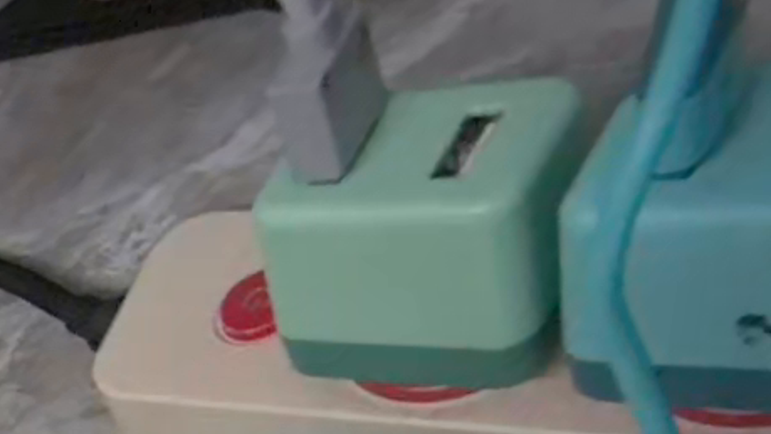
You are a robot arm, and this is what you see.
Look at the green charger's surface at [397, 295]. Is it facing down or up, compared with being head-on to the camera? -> down
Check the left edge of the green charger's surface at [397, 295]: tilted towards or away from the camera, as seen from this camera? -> away
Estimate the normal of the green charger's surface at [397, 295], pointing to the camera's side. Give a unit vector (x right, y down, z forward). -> [-0.32, 0.71, -0.63]
